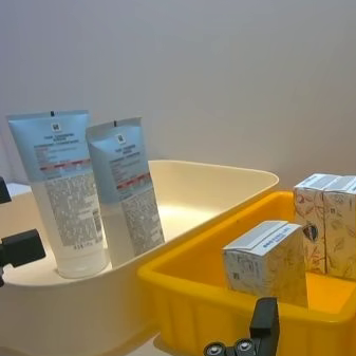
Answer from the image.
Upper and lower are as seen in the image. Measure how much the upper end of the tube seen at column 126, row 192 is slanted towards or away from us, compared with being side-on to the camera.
5 degrees towards.

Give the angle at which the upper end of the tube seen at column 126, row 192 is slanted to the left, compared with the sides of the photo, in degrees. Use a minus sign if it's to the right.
10

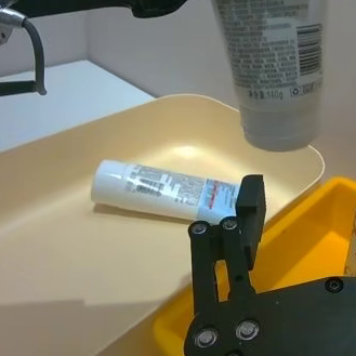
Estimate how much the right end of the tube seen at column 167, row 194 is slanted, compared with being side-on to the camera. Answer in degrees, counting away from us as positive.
-2

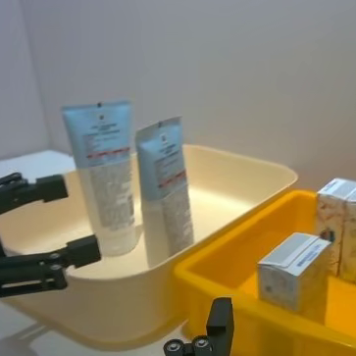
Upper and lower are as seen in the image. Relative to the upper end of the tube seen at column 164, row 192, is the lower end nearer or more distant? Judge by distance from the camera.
More distant.

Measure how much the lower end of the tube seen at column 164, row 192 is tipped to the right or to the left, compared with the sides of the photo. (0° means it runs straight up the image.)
7 degrees right.

